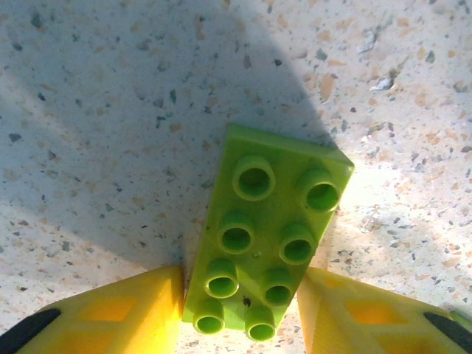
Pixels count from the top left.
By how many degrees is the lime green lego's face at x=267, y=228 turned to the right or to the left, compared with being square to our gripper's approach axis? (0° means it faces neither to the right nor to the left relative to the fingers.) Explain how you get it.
Normal (right, down, forward): (-0.01, 0.45, -0.89)
Fingers: (0.02, -0.46, 0.89)
Result: 0°
